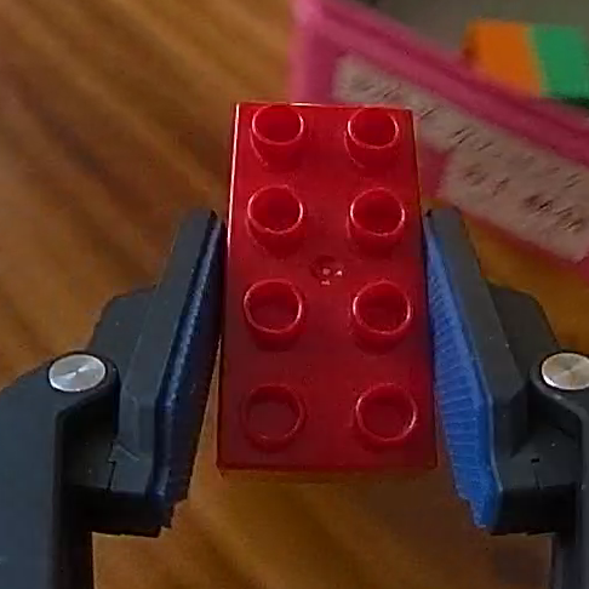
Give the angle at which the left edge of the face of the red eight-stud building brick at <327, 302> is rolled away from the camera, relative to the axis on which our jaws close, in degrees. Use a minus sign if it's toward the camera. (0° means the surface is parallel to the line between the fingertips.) -2
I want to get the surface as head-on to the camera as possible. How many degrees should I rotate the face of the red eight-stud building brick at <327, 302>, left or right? Turn it left by 4 degrees.
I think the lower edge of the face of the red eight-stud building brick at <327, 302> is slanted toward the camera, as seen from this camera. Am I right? Yes.
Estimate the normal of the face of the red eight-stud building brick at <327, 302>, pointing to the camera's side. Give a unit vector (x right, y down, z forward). x=0.03, y=-0.35, z=-0.94
